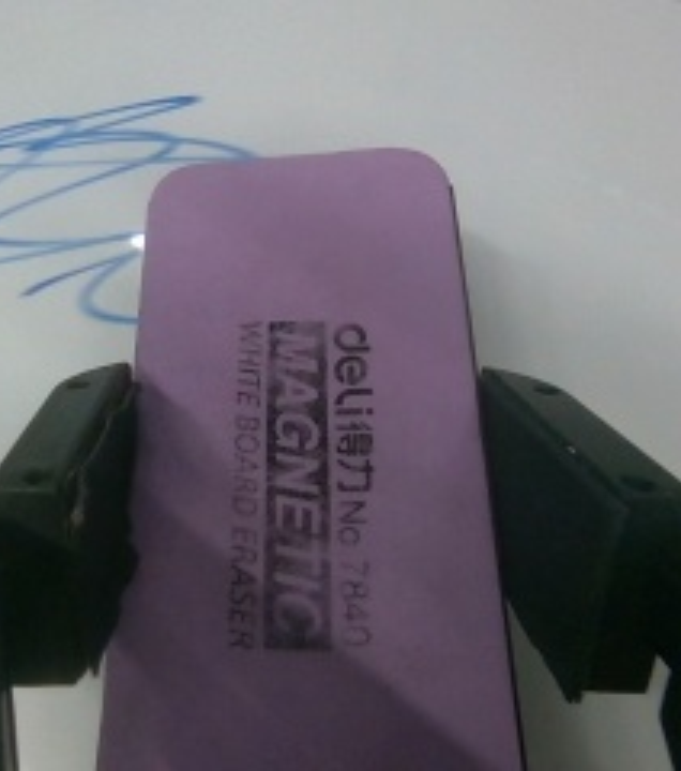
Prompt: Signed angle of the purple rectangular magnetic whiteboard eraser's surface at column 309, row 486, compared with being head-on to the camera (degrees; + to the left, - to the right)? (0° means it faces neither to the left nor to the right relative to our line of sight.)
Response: -1

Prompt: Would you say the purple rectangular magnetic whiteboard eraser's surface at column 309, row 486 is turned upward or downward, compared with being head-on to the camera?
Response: upward

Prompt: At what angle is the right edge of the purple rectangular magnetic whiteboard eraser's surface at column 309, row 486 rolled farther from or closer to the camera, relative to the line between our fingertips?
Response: 6° closer to the camera

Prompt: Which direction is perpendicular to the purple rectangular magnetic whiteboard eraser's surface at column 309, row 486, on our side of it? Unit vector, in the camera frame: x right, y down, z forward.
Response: (0.05, -0.34, -0.94)

